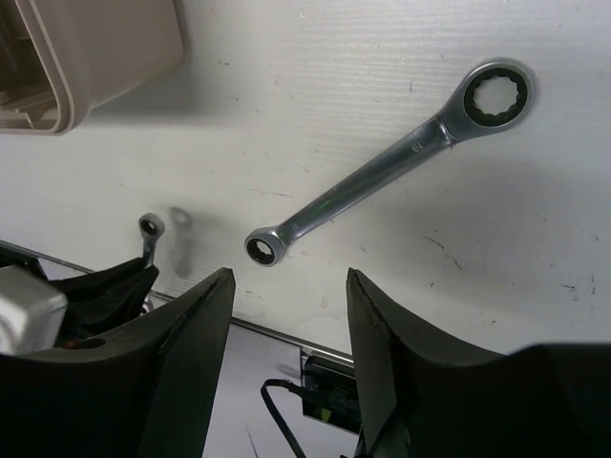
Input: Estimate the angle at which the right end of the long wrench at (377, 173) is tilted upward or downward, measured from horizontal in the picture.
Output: 33° up
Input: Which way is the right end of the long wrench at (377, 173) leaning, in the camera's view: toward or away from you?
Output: toward
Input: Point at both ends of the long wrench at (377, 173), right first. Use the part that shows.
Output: (533, 72) and (250, 257)
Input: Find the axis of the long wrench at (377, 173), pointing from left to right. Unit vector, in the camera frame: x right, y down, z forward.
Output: [0.66, -0.42, -0.63]
